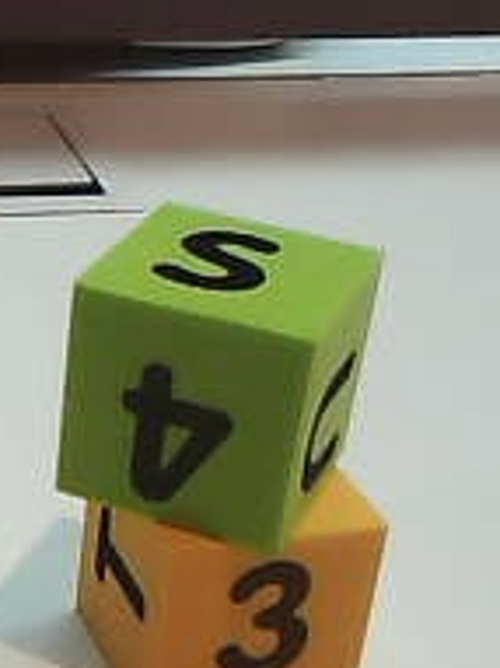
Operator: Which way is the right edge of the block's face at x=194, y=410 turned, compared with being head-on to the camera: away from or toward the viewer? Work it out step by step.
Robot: Normal (right, down, forward): x=-0.29, y=0.38, z=-0.88
Result: Toward
